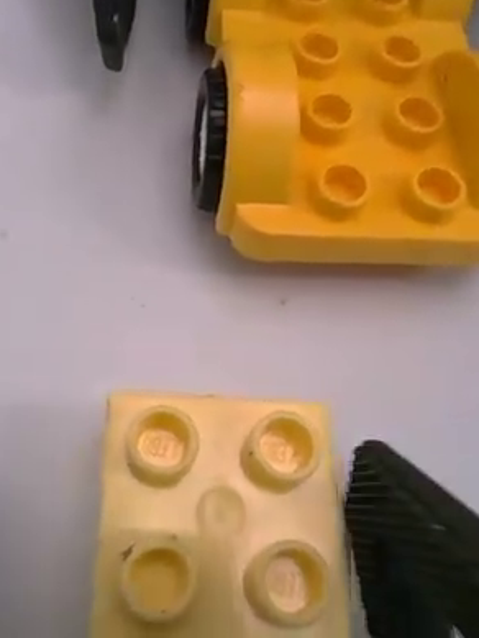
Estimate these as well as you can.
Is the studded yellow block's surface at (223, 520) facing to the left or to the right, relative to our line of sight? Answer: to the right
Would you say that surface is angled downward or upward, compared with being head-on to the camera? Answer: upward
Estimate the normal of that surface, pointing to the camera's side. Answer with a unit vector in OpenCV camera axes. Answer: [0.18, -0.42, -0.89]
